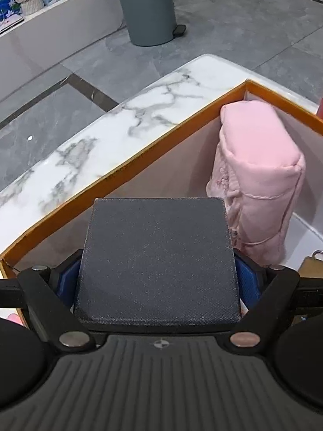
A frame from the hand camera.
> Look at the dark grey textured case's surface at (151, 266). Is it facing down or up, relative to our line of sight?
Up.
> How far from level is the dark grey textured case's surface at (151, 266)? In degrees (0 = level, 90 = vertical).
11°.
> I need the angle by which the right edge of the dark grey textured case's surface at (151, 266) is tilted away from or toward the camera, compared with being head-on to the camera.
0°.
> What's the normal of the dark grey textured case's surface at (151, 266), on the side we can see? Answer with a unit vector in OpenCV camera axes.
(0.02, -0.54, -0.84)
